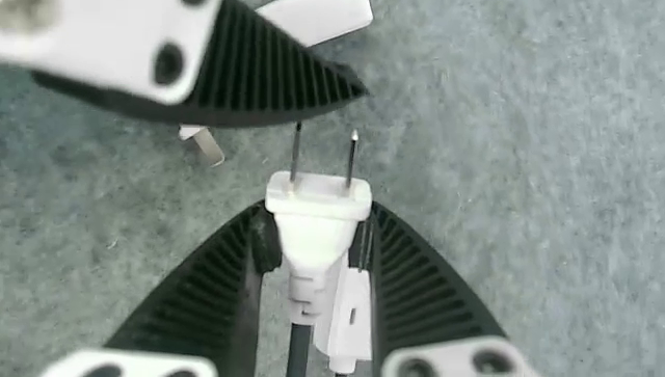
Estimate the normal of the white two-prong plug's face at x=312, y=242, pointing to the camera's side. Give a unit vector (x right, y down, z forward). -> (0.02, 0.22, -0.98)
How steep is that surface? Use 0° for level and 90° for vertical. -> 15°.
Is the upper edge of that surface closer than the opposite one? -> Yes.
